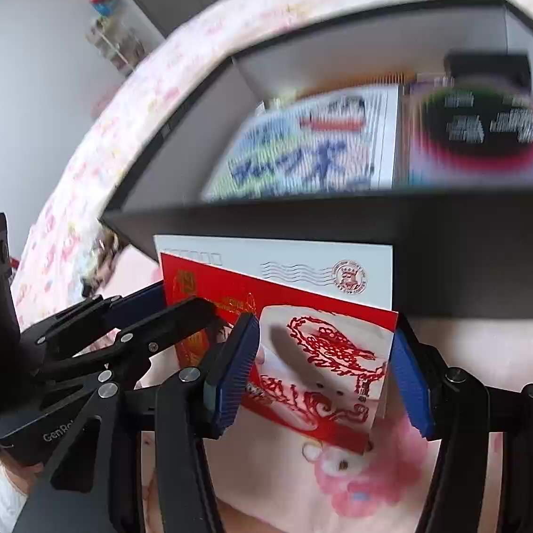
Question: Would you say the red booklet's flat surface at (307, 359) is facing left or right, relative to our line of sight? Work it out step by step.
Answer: Normal (right, down, forward): (-0.59, 0.28, -0.76)
Result: Left.

